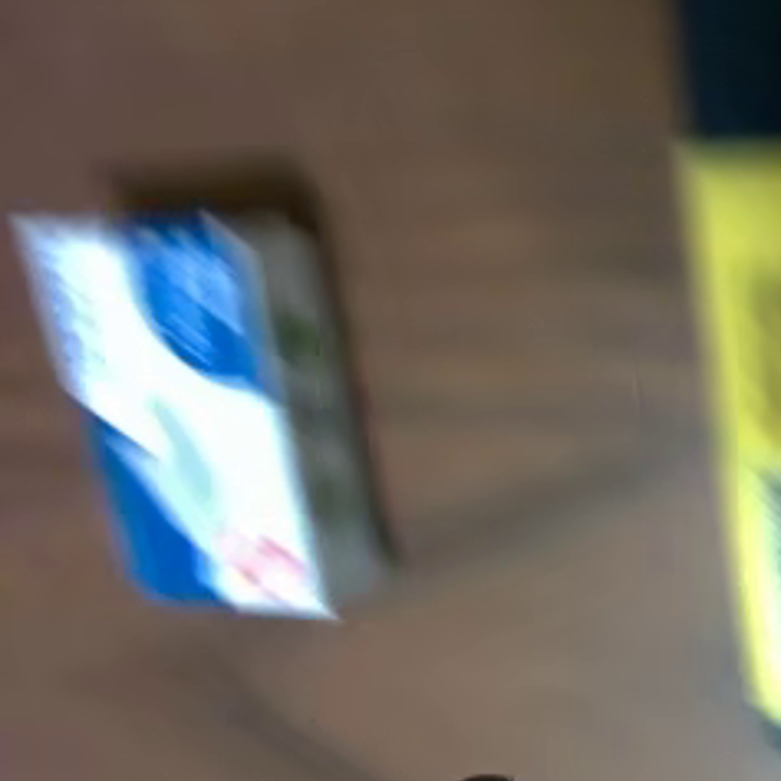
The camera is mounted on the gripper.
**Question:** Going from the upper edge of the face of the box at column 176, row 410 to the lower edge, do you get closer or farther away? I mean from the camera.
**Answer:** Farther away

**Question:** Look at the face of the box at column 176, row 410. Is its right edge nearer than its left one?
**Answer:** Yep

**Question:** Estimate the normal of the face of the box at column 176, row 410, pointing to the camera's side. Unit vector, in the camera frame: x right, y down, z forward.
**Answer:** x=-0.59, y=0.22, z=-0.78

